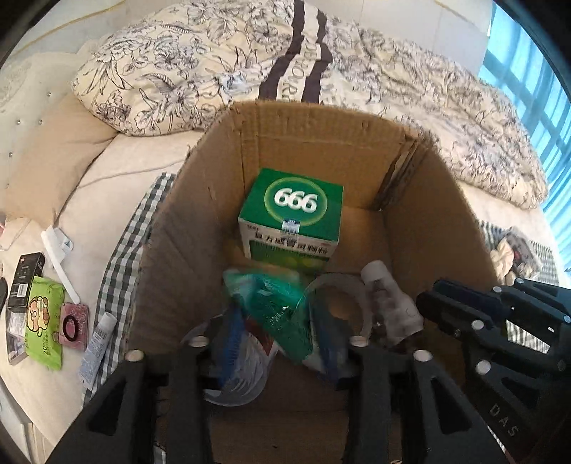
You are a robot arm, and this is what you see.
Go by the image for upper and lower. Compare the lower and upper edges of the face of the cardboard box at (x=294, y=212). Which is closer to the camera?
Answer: the lower edge
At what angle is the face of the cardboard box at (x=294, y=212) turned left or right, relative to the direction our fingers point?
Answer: 2° right
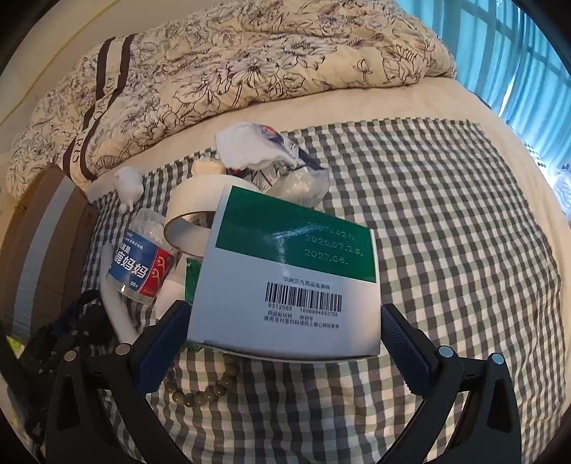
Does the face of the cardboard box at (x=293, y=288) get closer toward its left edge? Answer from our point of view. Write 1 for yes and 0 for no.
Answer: 1
